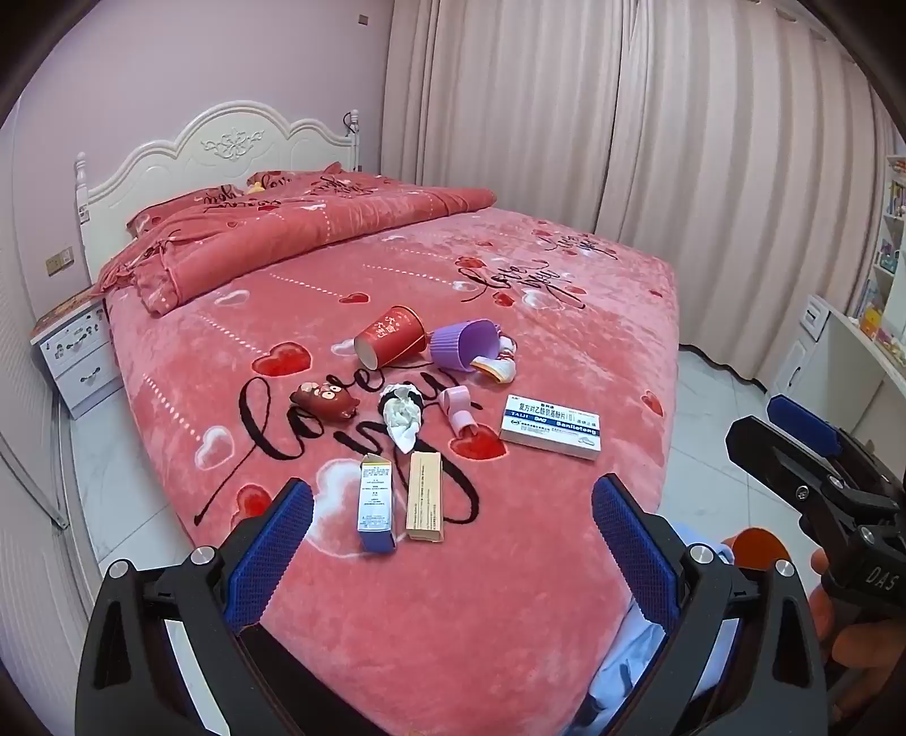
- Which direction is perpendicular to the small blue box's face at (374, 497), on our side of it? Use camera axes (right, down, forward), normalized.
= [0.04, -0.82, -0.56]
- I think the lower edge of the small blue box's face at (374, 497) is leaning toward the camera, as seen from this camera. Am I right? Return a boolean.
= True
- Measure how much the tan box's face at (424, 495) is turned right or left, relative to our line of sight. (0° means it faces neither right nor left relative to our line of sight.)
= 0 deg
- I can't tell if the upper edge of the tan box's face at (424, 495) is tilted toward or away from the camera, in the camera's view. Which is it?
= Away from the camera
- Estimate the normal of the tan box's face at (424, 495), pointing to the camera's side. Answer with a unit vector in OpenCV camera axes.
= [0.05, -0.85, -0.52]
